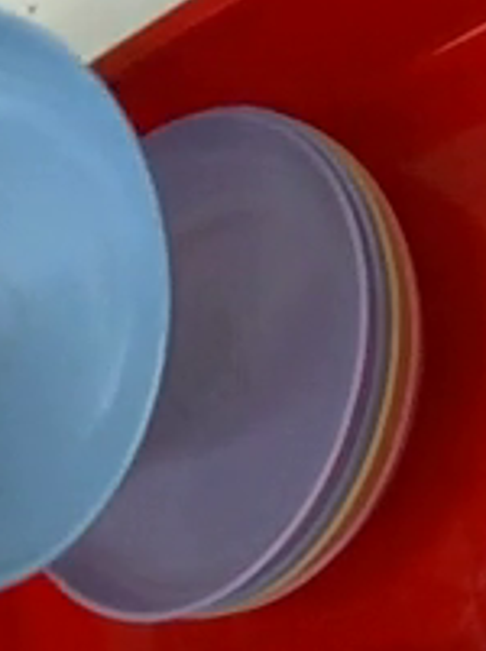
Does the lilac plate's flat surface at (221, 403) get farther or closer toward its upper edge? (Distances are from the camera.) farther
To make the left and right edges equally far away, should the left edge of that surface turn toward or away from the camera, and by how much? turn it 42 deg toward the camera
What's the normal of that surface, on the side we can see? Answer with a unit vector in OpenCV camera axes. [-0.64, -0.28, -0.71]
